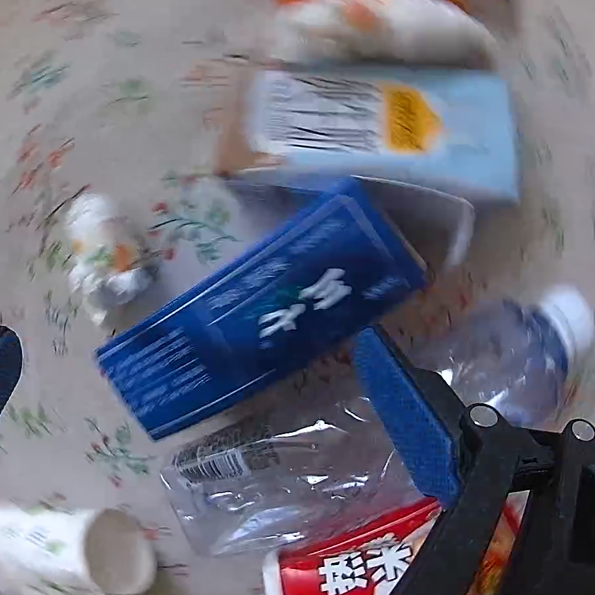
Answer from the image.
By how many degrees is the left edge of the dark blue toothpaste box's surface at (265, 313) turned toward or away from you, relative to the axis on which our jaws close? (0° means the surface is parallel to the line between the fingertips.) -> 14 degrees away from me
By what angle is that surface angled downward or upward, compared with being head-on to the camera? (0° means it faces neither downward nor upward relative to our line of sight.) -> 15 degrees downward
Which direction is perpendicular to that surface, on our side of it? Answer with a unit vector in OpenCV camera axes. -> [0.02, 0.22, -0.97]
